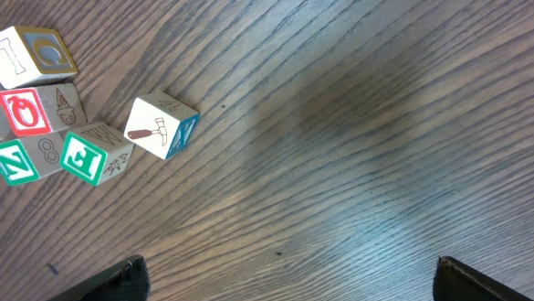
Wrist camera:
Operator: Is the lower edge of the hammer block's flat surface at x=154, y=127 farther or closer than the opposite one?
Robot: farther
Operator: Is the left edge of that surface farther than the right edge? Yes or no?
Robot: yes
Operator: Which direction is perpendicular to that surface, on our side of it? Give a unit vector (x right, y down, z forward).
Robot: x=-0.17, y=0.29, z=-0.94
